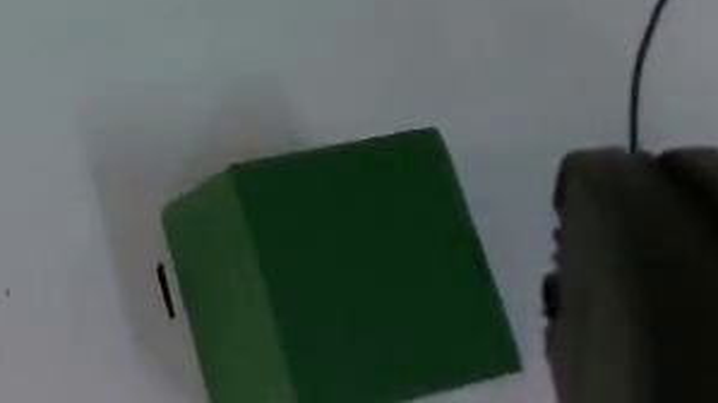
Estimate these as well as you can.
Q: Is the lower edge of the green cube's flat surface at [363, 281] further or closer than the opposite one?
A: closer
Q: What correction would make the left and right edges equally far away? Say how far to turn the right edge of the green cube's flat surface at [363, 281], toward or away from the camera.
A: turn it toward the camera by 22°
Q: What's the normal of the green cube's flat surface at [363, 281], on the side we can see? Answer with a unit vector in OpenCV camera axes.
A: [0.36, -0.24, -0.90]
